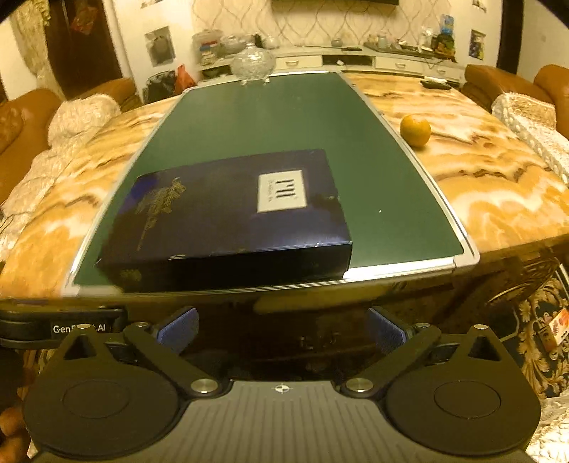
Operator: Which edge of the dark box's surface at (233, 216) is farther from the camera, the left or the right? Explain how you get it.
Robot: Normal (right, down, forward): x=-0.08, y=-0.66, z=-0.75
Result: left
